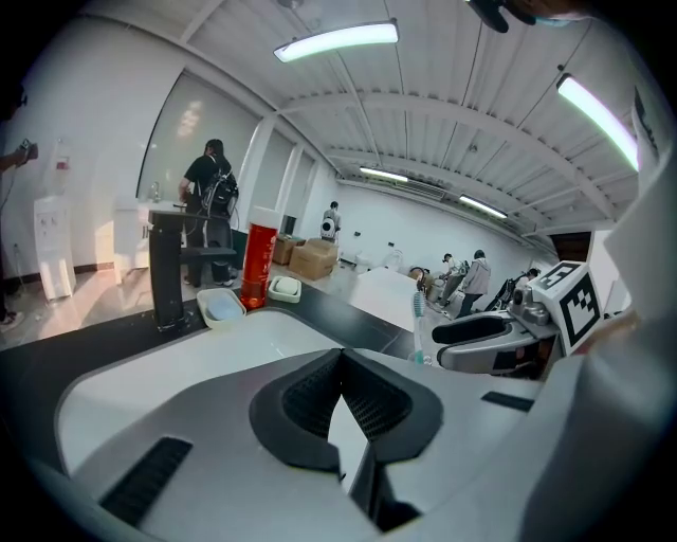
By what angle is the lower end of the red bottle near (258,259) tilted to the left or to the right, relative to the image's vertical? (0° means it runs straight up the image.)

10 deg to the left

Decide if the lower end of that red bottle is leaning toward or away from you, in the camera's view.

away from me

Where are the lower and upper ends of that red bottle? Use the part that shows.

(251,309) and (269,209)

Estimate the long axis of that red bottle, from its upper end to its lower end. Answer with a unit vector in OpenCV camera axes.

(-0.30, 0.92, 0.26)

